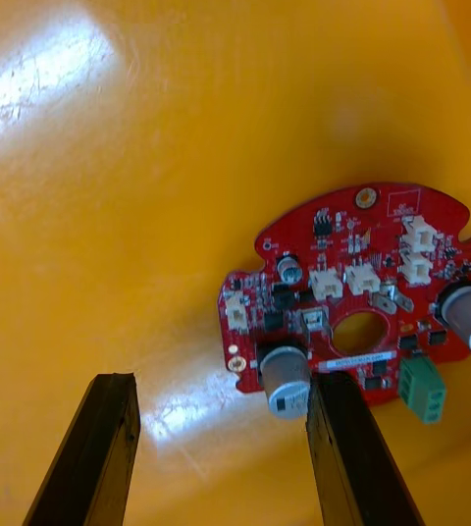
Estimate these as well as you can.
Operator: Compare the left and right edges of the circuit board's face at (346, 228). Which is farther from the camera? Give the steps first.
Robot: Normal (right, down, forward): x=0.12, y=0.52, z=-0.84
Result: the right edge
